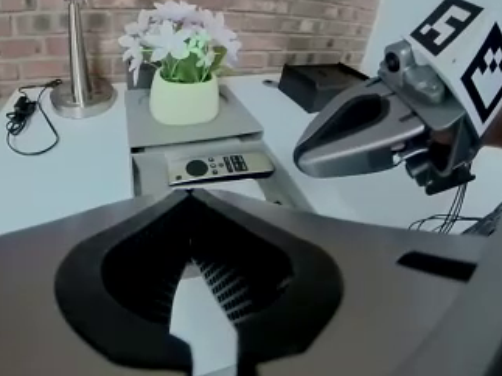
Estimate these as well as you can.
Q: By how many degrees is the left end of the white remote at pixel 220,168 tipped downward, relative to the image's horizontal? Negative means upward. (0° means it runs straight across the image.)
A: 5
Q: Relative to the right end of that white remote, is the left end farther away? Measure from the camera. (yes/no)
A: No.
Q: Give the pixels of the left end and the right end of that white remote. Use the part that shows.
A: 168,171 and 272,163
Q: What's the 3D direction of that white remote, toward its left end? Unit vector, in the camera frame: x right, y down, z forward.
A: [-0.93, 0.12, -0.36]
